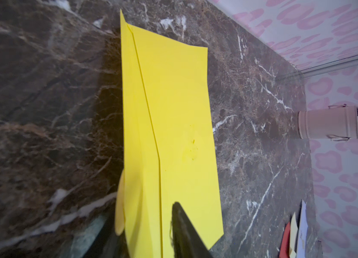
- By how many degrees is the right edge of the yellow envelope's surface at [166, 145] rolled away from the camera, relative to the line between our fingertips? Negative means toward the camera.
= 37
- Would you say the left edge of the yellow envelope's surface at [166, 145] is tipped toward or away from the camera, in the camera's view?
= toward
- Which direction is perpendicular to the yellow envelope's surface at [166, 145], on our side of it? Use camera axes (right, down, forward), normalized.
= x=0.75, y=-0.07, z=-0.66
